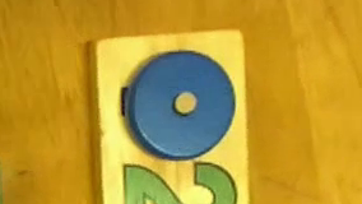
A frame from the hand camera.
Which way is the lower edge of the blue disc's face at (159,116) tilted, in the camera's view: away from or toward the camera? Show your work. Normal (right, down, forward): [0.29, -0.17, -0.94]
Result: toward
